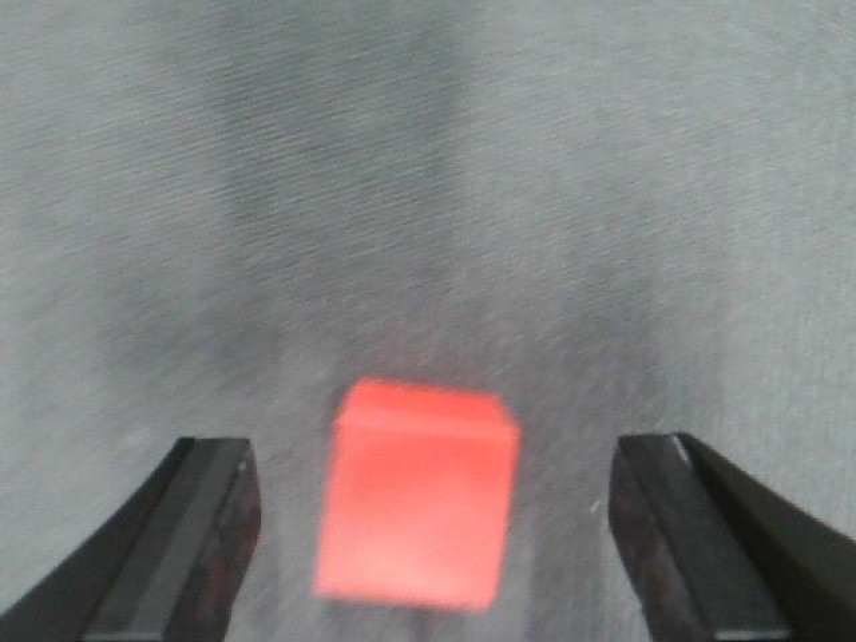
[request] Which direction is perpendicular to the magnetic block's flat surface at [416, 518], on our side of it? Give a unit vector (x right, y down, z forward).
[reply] (0.06, 0.07, -1.00)
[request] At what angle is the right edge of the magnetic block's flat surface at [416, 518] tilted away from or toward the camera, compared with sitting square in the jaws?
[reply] 2 deg away.
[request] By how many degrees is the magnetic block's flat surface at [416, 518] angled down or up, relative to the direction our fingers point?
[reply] 19 deg up.
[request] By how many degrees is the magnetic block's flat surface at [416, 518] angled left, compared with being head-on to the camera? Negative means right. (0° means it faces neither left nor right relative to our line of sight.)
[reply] -3
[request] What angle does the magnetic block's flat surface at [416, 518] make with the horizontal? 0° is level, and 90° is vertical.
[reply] 1 deg.
